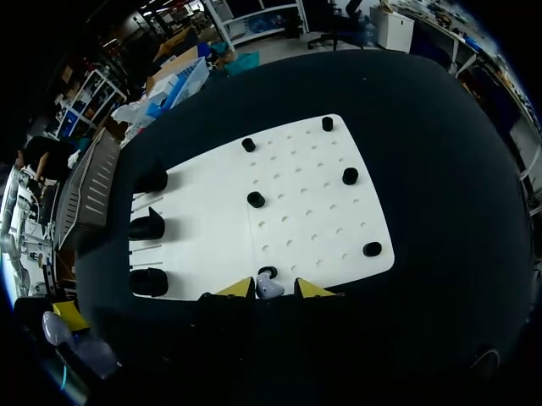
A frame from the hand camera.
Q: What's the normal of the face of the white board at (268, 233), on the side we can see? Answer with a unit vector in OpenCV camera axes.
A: x=-0.26, y=-0.30, z=-0.92
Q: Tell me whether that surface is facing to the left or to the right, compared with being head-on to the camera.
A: Left.
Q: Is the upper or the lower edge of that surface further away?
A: Upper.
